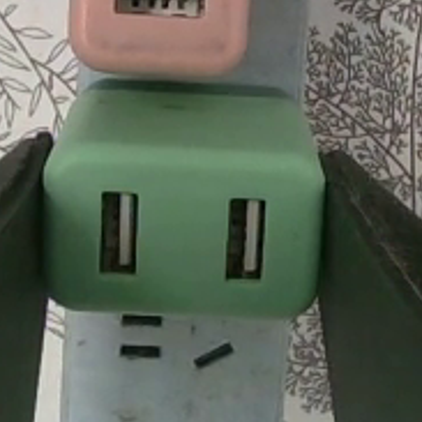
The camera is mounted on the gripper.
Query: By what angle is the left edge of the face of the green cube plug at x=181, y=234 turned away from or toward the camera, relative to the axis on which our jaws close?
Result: toward the camera by 2°
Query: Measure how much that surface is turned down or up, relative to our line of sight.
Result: down by 17°
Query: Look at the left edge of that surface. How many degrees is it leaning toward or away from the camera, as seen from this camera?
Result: toward the camera by 1°
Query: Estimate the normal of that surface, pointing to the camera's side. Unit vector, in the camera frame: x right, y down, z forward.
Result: (0.05, 0.27, -0.96)
